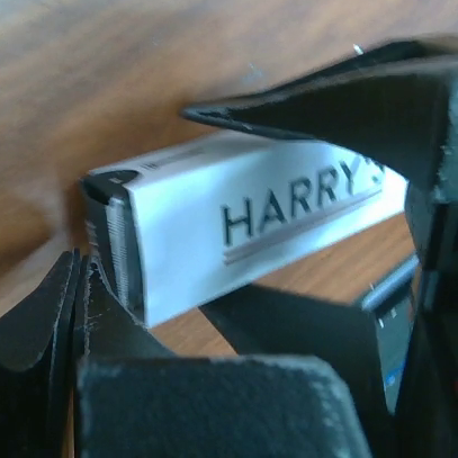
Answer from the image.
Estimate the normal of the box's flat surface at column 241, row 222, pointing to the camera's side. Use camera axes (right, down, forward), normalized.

[0.62, 0.27, -0.74]

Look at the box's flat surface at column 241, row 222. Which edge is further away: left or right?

The right edge.

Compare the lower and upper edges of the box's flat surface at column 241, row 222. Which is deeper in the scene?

The lower edge.

